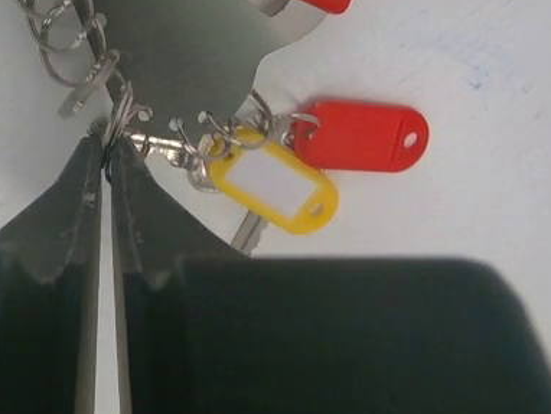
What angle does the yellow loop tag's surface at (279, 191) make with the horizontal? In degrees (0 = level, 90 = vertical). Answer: 1 degree
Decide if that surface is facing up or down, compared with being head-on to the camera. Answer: down
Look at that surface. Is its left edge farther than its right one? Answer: no
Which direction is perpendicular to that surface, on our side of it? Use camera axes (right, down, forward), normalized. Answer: x=0.42, y=0.46, z=-0.79
